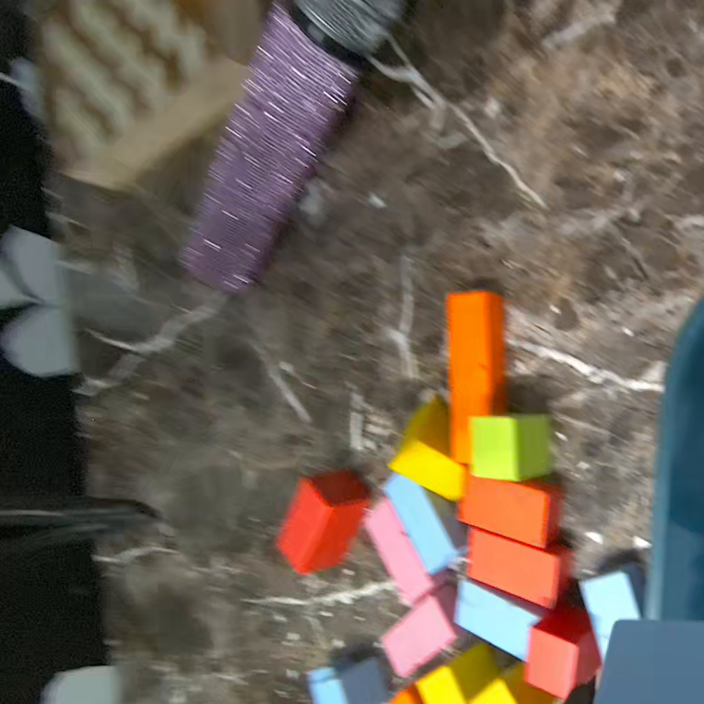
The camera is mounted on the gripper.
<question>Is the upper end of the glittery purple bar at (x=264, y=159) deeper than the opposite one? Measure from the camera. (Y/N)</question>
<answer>N</answer>
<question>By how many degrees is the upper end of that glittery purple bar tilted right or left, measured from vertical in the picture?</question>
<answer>Right by 24 deg.</answer>
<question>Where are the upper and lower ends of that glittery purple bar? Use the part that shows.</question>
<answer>(x=322, y=32) and (x=208, y=283)</answer>
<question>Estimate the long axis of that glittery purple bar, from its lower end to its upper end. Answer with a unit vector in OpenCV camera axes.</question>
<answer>[0.40, -0.62, -0.67]</answer>
